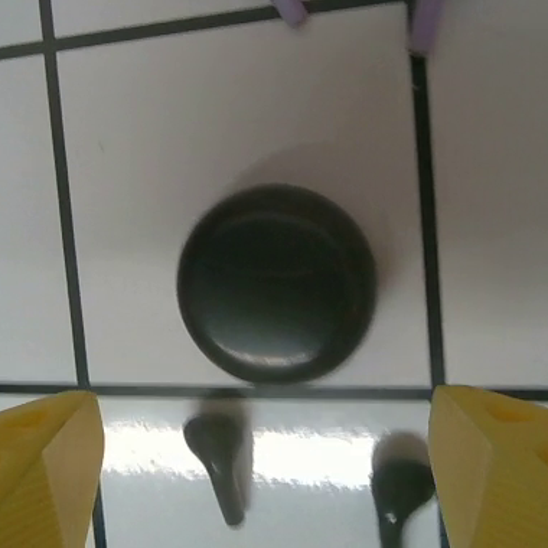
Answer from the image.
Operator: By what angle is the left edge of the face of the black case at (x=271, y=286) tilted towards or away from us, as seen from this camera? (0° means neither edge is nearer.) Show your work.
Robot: Normal (right, down, forward): x=-0.11, y=0.13, z=-0.99
Result: 7 degrees away
